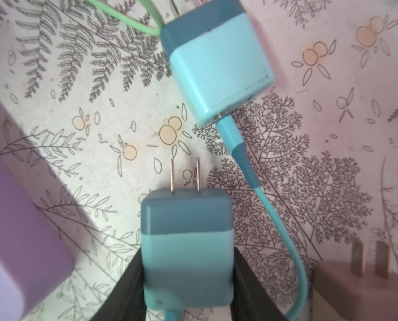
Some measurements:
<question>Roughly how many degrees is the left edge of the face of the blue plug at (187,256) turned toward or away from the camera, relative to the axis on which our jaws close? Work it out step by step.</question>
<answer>Normal (right, down, forward): [0.07, 0.01, -1.00]
Line between the fingertips: [1.00, 0.00, 0.06]
Result: 0°.</answer>
